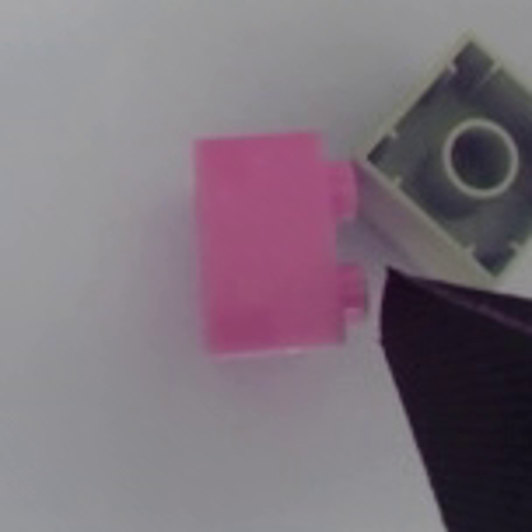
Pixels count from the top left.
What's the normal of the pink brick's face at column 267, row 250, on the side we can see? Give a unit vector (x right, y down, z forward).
x=0.06, y=-0.11, z=-0.99
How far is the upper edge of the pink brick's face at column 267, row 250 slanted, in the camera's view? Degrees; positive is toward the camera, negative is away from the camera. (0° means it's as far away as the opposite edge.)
-8
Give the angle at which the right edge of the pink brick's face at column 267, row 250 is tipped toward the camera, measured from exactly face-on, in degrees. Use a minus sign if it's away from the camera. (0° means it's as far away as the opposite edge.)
-4
